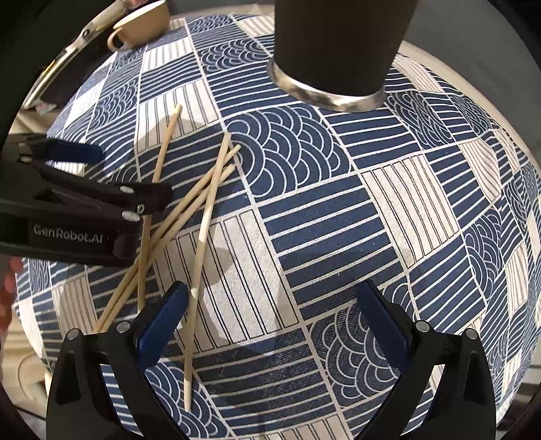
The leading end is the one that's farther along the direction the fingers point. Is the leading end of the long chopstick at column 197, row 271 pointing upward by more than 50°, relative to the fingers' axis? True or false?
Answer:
true
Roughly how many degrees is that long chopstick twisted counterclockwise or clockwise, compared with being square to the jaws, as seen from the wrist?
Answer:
9° clockwise
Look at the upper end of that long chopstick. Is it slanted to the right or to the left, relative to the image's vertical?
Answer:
to the right
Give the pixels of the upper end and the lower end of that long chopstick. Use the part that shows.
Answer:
column 228, row 132 and column 187, row 411
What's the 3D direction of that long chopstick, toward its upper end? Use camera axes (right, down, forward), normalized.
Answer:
[0.13, -0.96, 0.25]
